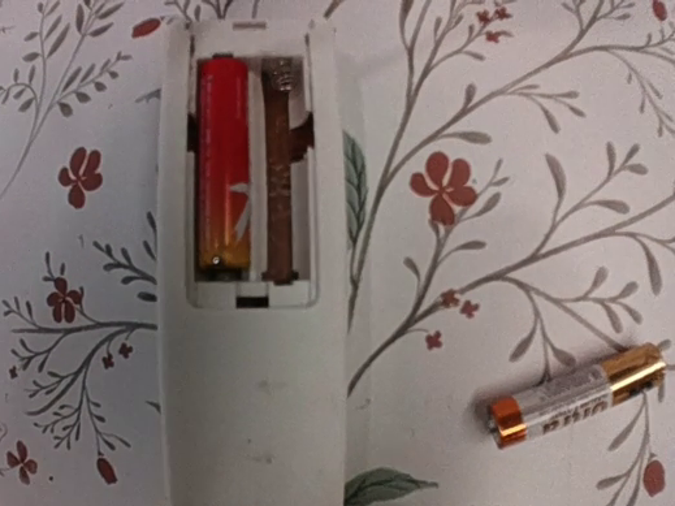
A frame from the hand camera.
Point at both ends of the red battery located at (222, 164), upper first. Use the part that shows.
(221, 57) and (224, 271)
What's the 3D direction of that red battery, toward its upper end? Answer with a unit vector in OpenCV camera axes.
x=-0.03, y=-1.00, z=0.09
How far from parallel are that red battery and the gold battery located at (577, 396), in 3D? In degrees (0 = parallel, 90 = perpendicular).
73°
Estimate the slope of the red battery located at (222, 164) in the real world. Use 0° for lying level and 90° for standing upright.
0°
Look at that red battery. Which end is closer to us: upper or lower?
lower
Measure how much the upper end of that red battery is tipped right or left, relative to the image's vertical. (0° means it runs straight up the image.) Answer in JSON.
{"direction": "left", "degrees": 1}
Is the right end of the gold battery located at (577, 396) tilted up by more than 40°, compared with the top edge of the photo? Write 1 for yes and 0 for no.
0
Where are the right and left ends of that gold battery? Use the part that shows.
(663, 357) and (489, 429)
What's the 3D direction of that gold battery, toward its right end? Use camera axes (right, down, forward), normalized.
x=0.94, y=-0.33, z=-0.04
